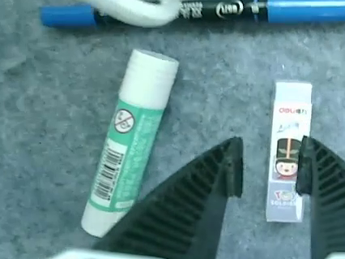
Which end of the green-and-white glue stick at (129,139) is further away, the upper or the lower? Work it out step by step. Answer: Ends: upper (156,52); lower (99,237)
Axis, lower to upper (right, down, forward): x=0.27, y=-0.93, z=-0.26
Result: Lower
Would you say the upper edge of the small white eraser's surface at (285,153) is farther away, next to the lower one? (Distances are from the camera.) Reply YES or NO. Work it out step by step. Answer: Normal (right, down, forward): x=-0.24, y=0.19, z=-0.95
Result: NO
